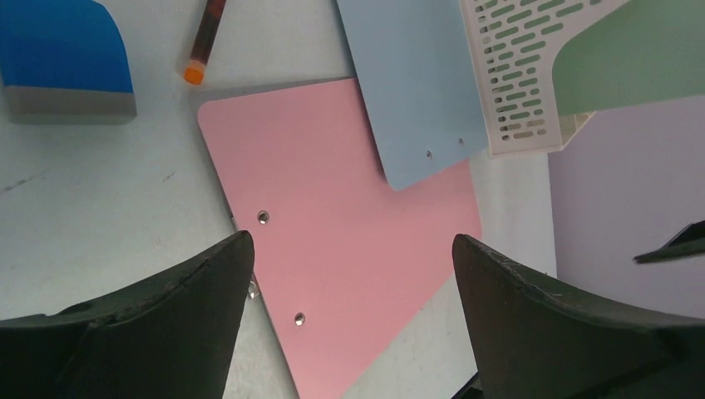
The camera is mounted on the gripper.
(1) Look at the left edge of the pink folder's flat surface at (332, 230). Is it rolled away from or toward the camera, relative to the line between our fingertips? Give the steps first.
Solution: Normal (right, down, forward): [0.72, -0.06, -0.69]
Line between the fingertips: [1.00, -0.01, -0.01]
Result: Toward the camera
